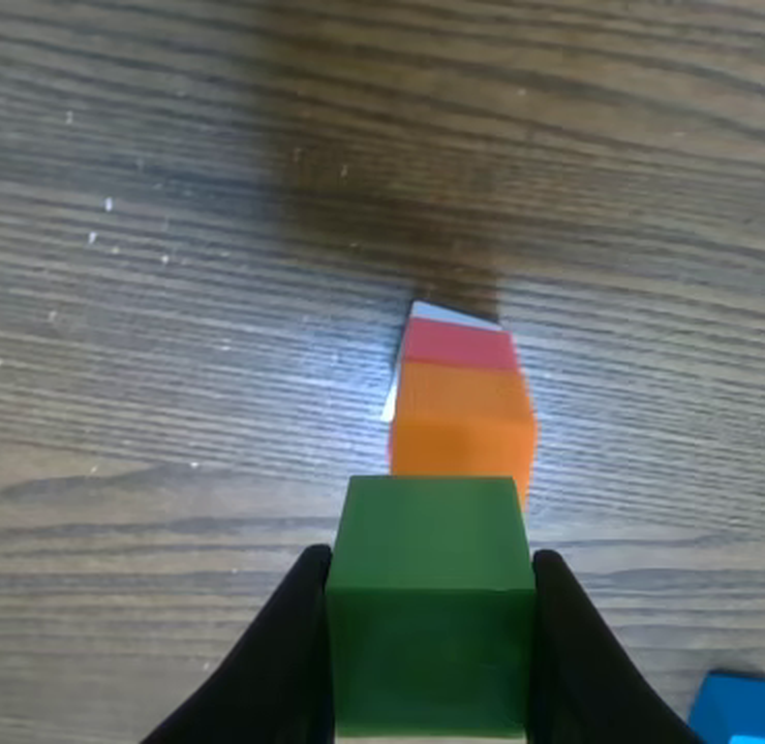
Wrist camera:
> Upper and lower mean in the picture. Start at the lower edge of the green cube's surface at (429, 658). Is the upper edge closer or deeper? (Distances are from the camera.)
Closer
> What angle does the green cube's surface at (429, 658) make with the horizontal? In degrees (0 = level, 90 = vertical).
9 deg
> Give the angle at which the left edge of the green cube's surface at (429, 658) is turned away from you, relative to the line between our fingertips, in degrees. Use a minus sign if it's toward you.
0
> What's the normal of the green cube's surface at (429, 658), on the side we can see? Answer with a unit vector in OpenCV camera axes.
[-0.08, 0.21, -0.97]
